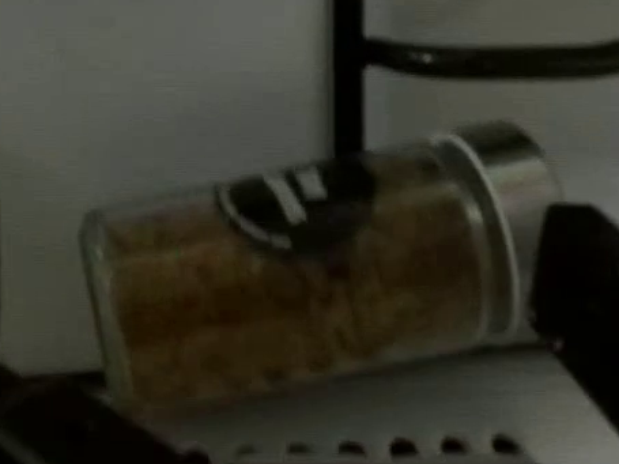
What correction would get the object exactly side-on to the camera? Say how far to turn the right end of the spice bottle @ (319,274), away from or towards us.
turn it towards us by 11°

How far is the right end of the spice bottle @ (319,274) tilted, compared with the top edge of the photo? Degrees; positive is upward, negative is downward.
13

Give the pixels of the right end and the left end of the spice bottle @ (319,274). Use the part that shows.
(568,215) and (93,328)

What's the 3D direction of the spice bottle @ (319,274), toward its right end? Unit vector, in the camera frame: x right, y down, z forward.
[0.95, -0.24, 0.18]

